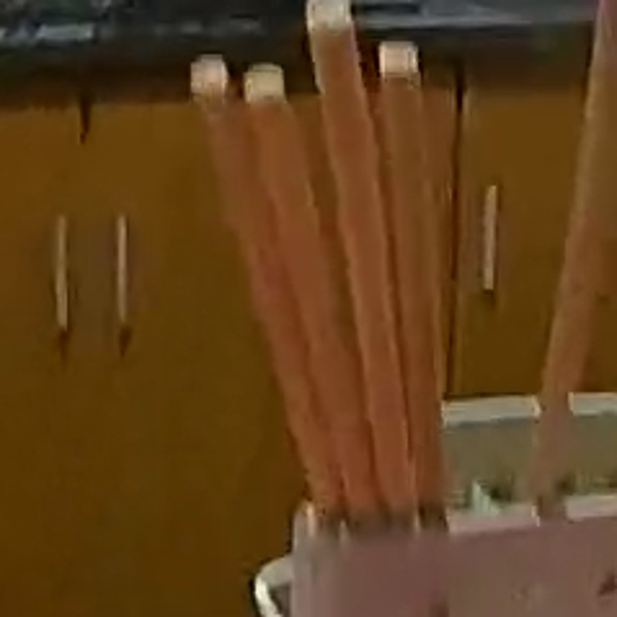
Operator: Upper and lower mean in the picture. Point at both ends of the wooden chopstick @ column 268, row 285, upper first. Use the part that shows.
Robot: column 203, row 57 and column 330, row 513
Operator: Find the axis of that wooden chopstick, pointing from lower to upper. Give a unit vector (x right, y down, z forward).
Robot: [-0.19, -0.71, -0.67]
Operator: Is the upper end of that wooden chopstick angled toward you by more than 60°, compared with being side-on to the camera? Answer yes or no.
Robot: No.
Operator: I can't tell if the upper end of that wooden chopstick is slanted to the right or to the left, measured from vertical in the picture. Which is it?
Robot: To the left.
